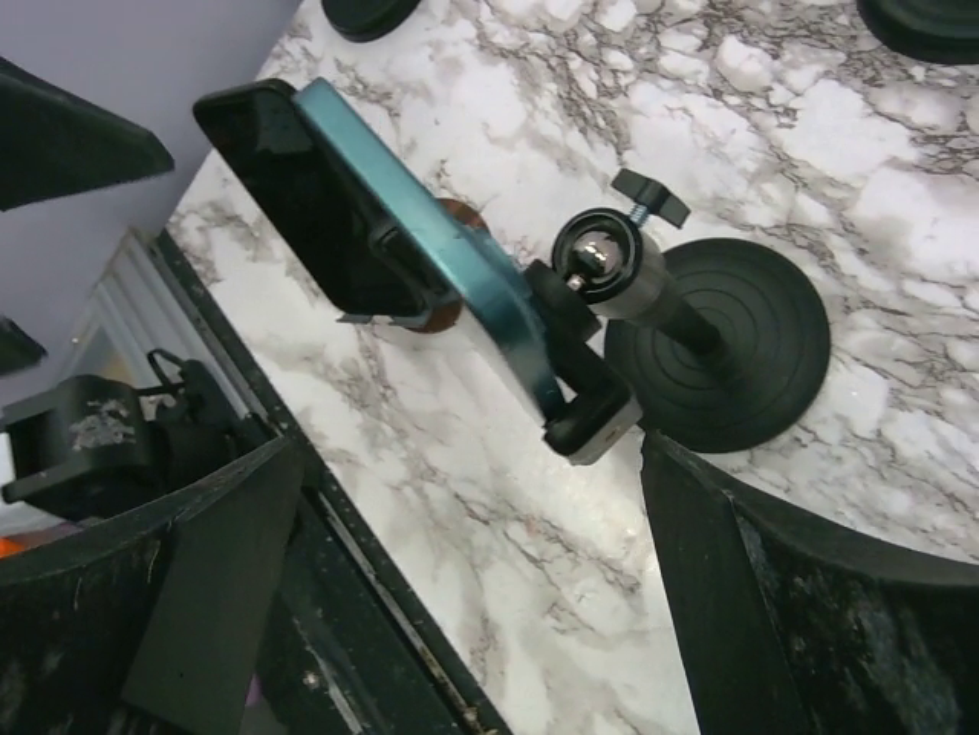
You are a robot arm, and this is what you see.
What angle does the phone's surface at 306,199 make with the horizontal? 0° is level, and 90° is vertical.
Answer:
65 degrees.
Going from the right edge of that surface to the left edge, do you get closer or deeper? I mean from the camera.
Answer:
Deeper.
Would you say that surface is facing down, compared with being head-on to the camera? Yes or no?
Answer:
Yes.
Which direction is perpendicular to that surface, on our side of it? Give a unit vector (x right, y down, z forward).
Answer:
x=-0.08, y=0.82, z=-0.57
